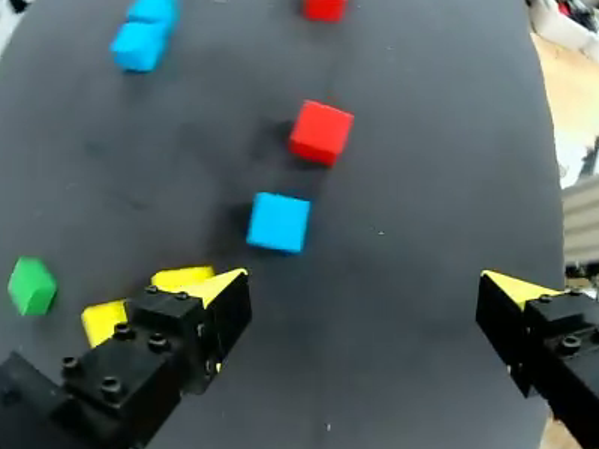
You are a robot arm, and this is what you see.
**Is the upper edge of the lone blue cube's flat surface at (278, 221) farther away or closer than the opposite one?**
Farther away

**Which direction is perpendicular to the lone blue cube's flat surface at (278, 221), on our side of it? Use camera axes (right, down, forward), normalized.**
[0.06, -0.14, -0.99]

